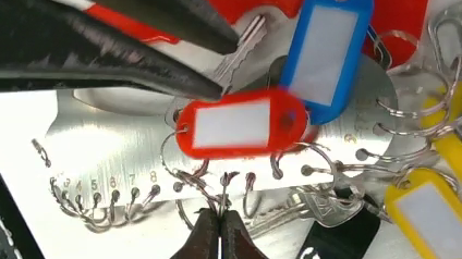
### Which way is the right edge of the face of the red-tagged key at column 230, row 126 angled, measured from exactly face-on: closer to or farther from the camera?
closer to the camera

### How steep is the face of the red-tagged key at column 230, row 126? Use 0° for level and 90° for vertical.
16 degrees

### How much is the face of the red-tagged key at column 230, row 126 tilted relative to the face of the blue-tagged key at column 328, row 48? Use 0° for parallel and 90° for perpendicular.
10 degrees

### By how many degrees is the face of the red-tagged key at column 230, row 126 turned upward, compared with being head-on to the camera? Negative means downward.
8

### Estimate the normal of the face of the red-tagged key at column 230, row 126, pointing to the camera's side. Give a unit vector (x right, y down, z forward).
[-0.41, -0.12, -0.90]

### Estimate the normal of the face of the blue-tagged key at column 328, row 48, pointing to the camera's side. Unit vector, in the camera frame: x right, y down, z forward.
[-0.30, 0.00, -0.95]

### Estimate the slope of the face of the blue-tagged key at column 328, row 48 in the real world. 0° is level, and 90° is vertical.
9 degrees

